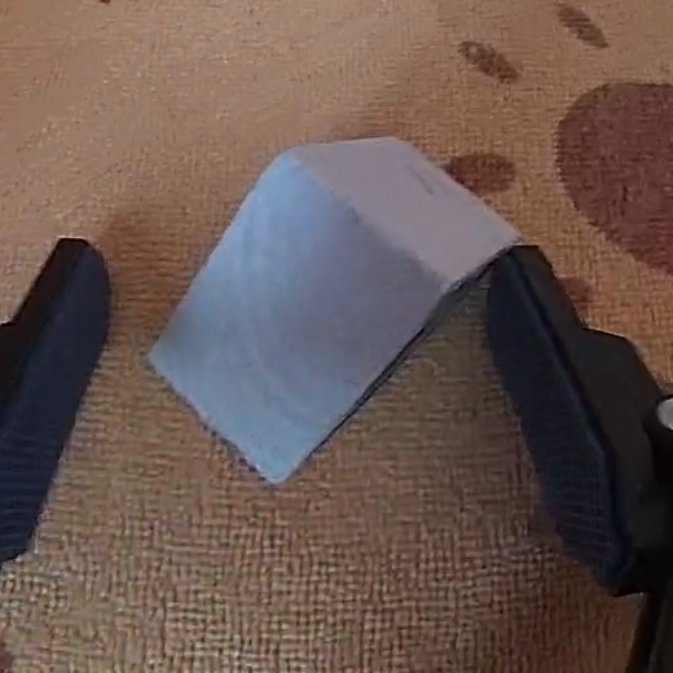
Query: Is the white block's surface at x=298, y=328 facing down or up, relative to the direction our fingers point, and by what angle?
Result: 17 degrees up
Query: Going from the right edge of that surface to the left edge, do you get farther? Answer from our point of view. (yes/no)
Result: yes
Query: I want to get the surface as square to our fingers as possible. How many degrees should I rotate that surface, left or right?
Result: turn it 32 degrees right
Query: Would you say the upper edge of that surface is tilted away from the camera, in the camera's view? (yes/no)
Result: no
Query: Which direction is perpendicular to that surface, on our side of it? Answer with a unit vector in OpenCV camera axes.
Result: (-0.46, 0.29, -0.84)
